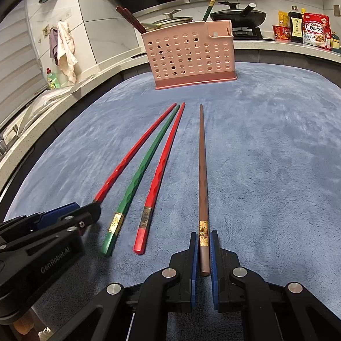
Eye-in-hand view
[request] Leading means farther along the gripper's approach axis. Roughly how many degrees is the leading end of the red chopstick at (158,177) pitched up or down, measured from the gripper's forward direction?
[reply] 38 degrees up
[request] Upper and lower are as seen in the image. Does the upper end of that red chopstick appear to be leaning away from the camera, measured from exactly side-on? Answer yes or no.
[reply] yes
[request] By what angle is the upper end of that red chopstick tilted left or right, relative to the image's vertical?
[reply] 17 degrees right
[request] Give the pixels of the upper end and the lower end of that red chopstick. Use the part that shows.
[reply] (184,102) and (138,254)
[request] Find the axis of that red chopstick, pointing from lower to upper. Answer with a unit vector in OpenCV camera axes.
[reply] [0.18, -0.71, 0.68]
